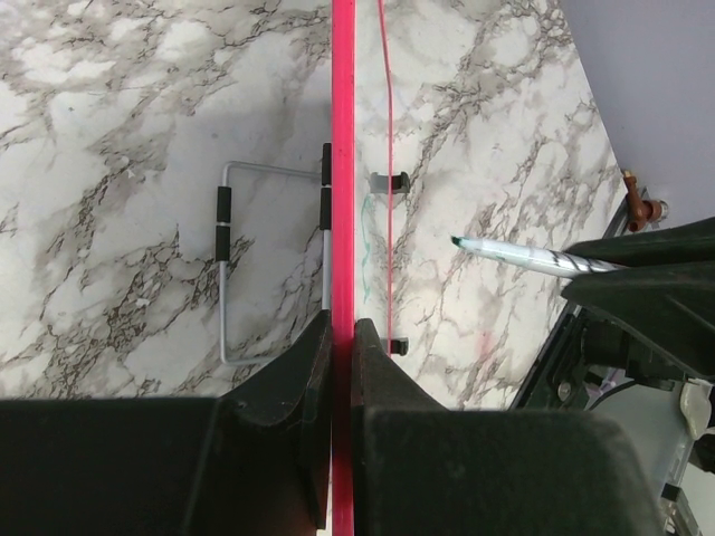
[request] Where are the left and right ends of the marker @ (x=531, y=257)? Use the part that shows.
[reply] (x=450, y=242) and (x=622, y=275)
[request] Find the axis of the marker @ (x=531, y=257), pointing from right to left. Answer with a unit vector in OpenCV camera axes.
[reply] [-0.98, -0.19, 0.04]
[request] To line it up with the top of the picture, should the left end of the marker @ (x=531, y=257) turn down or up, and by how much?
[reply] turn it down by 11 degrees
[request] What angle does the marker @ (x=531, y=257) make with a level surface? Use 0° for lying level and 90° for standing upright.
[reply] 38 degrees
